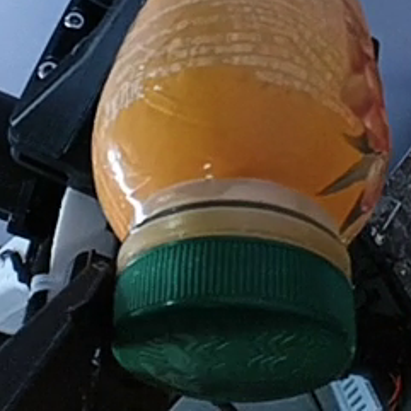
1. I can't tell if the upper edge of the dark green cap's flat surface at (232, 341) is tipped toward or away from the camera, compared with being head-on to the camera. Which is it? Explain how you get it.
Normal (right, down, forward): x=-0.09, y=0.70, z=-0.70
Result: Toward the camera.
